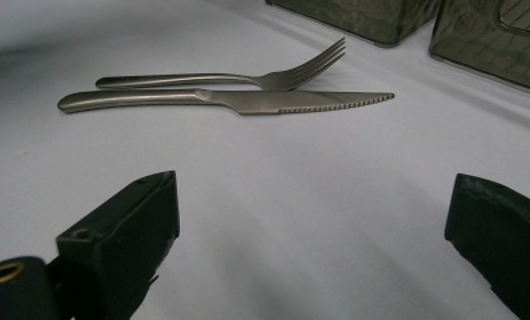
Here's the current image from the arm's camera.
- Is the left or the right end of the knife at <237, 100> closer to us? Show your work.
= Ends: right <392, 104>; left <56, 95>
Axis, left to right (right, down, forward): (0.97, 0.06, -0.22)
Result: The right end.
